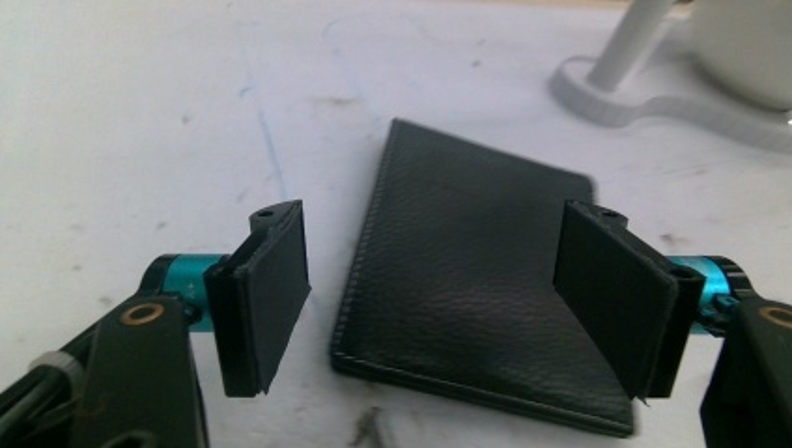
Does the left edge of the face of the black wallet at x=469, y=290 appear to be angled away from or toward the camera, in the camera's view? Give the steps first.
Normal (right, down, forward): [0.19, -0.60, -0.77]
Result: toward

